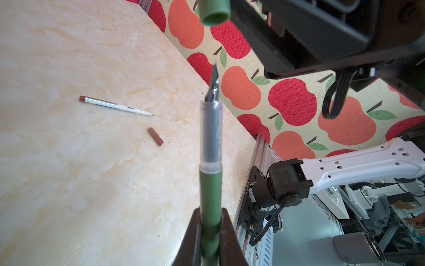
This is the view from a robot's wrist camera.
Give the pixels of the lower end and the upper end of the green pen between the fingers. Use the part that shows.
(209, 265) and (212, 64)

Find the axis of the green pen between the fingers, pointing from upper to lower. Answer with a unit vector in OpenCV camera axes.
[-0.01, 0.96, 0.26]

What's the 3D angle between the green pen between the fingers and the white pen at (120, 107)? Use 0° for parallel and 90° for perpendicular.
72 deg

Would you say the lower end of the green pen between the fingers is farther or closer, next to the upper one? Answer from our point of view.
farther

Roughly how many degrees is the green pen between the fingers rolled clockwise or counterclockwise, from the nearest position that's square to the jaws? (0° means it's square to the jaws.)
0 deg

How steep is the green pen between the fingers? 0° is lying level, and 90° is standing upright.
42 deg

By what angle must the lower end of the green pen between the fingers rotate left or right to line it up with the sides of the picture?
turn it 1 deg right

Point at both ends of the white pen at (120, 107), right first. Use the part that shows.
(153, 115) and (79, 97)

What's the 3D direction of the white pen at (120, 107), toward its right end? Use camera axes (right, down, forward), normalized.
[0.73, 0.15, 0.67]

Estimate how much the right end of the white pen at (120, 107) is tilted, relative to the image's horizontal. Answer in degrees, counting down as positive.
13

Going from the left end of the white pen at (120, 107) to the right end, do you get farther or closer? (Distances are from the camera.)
farther

